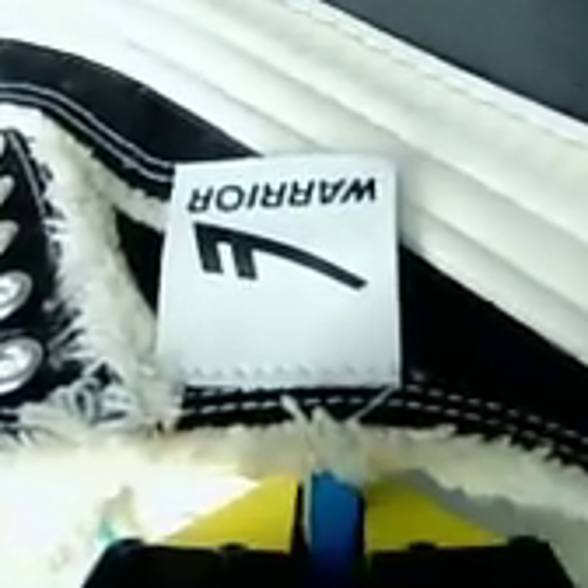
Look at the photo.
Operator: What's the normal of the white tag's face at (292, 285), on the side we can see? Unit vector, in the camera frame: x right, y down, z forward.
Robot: x=-0.19, y=-0.33, z=-0.92
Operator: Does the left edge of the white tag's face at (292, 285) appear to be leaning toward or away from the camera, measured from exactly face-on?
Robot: Away.
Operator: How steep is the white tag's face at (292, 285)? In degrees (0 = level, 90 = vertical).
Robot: 80 degrees.
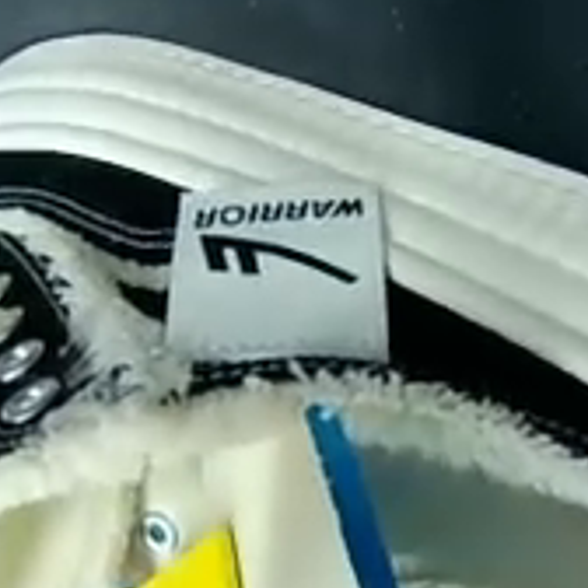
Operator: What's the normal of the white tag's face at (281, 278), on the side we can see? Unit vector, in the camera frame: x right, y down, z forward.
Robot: x=-0.26, y=-0.36, z=-0.90
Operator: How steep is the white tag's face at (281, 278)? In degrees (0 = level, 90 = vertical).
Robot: 78 degrees.
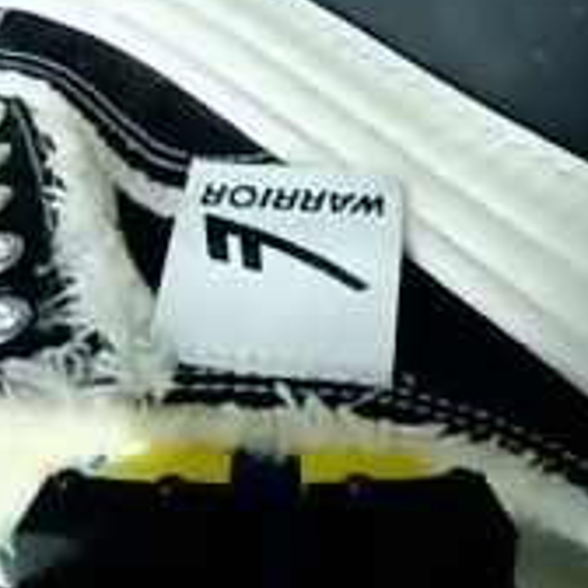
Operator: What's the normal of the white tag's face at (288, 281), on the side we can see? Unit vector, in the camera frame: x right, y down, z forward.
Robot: x=-0.05, y=-0.37, z=-0.93
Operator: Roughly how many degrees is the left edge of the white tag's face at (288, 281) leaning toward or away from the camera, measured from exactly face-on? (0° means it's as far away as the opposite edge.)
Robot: 3 degrees away.
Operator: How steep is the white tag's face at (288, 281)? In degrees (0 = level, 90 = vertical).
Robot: 76 degrees.
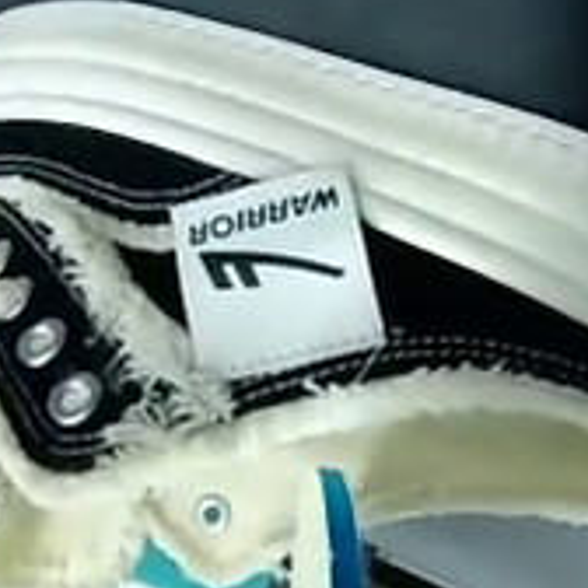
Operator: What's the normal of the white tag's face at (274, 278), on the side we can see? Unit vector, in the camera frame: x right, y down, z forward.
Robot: x=-0.16, y=-0.20, z=-0.97
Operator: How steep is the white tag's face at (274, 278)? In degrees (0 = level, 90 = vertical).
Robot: 75 degrees.
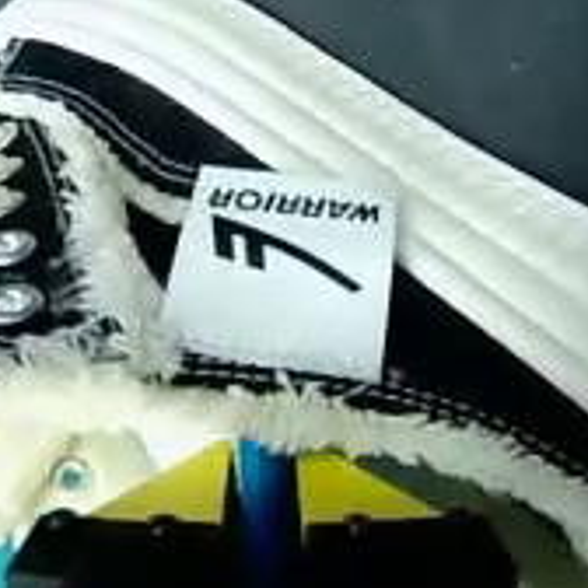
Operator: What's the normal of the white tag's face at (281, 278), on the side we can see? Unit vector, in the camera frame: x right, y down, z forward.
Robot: x=-0.05, y=-0.55, z=-0.84
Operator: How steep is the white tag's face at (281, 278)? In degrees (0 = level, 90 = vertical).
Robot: 79 degrees.
